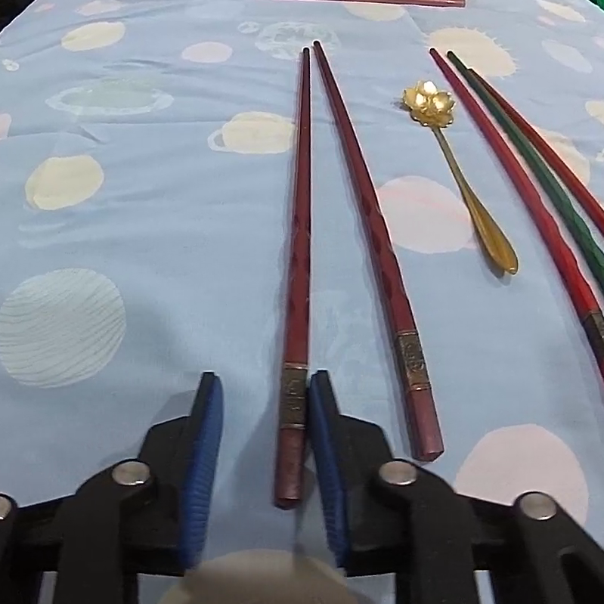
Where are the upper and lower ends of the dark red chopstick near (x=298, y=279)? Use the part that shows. (x=305, y=48) and (x=285, y=509)
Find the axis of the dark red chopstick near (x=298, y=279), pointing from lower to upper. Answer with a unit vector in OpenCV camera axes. [0.03, -0.83, 0.56]
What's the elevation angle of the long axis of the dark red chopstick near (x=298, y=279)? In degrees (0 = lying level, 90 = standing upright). 1°.
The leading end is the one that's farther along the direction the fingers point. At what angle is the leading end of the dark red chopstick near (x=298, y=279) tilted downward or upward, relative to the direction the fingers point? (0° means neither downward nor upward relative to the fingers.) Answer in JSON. {"direction": "up", "degrees": 36}
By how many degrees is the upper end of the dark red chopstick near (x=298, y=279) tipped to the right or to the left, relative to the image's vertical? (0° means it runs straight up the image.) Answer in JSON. {"direction": "right", "degrees": 3}
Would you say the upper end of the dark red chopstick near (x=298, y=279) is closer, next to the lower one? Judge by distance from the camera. No.
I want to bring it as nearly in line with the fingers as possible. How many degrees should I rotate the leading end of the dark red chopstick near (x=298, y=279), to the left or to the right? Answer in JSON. {"turn": "left", "degrees": 6}
